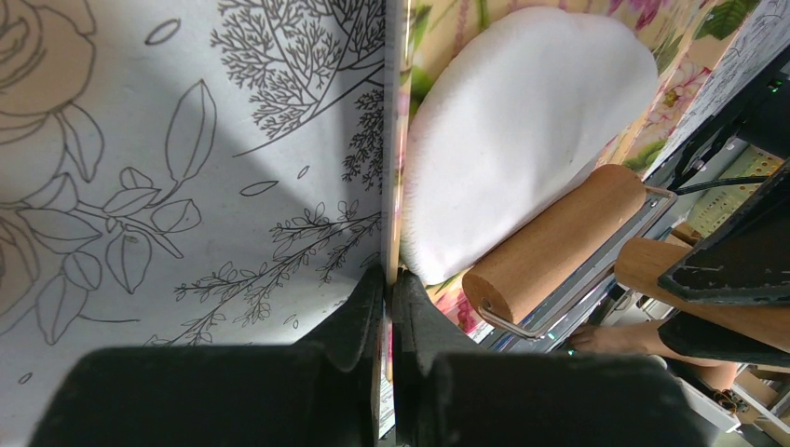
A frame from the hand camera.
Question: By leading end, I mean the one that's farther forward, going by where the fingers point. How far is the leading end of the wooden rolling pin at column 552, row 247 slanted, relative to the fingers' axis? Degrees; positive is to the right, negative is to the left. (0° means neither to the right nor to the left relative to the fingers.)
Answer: 50

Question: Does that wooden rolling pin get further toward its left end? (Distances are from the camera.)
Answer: no

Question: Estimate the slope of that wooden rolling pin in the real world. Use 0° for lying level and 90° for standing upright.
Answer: 2 degrees

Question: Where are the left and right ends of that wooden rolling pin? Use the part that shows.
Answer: column 478, row 311 and column 635, row 175

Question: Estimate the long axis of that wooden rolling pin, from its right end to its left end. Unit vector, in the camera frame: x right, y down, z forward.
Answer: (-0.77, 0.51, -0.38)

